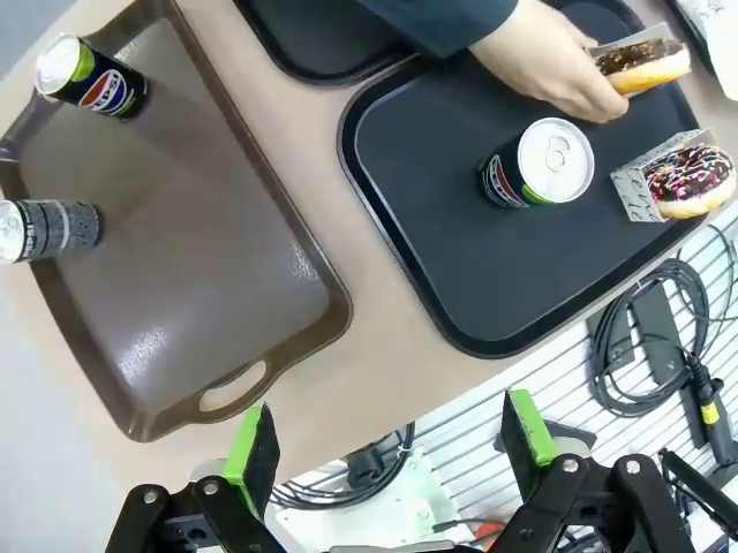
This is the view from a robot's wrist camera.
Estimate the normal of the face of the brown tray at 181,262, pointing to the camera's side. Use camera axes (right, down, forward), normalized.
(-0.04, 0.13, -0.99)
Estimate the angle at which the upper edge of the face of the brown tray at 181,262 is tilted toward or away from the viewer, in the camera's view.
toward the viewer by 7°
